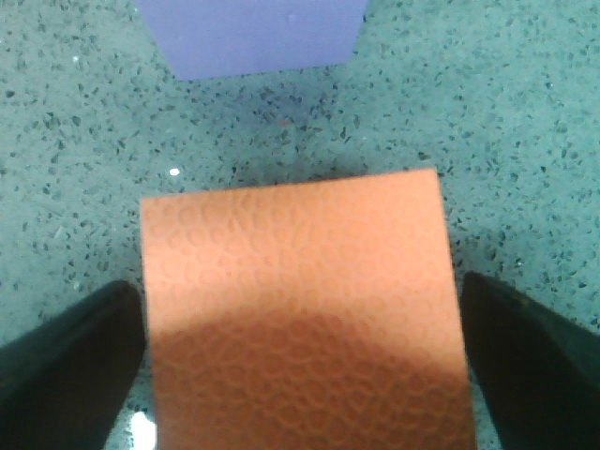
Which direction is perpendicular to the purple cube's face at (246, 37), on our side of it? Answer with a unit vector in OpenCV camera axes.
(0.12, 0.99, -0.09)
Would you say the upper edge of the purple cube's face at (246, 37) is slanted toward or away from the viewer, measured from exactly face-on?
Toward the viewer
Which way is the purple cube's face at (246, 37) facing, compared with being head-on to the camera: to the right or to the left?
To the right
